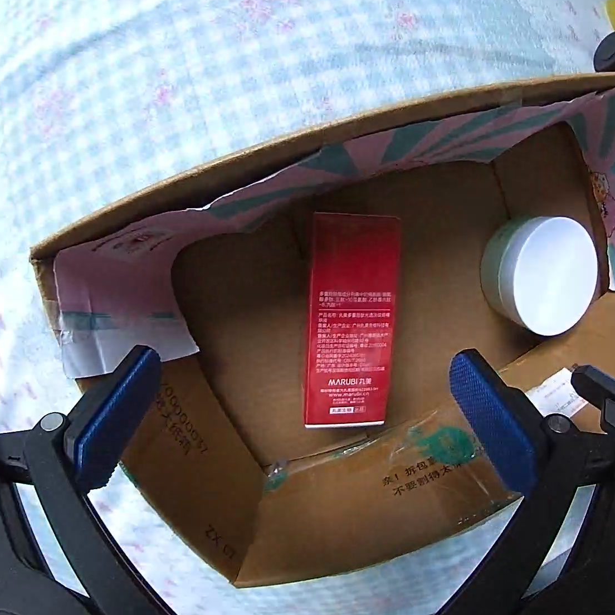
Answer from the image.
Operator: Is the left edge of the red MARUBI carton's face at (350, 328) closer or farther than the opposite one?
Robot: Closer.
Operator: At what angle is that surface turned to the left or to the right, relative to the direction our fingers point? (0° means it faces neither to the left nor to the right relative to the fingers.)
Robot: To the right by 4 degrees.
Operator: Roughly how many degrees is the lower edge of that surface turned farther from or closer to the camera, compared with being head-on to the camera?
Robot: Farther from the camera by 14 degrees.
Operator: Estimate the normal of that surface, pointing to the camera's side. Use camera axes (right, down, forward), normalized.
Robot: (0.08, 0.18, -0.98)
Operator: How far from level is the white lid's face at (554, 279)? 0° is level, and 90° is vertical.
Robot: 4 degrees.
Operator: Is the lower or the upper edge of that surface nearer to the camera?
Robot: The upper edge.
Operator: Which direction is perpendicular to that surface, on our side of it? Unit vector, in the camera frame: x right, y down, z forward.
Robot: (-0.04, 0.24, -0.97)
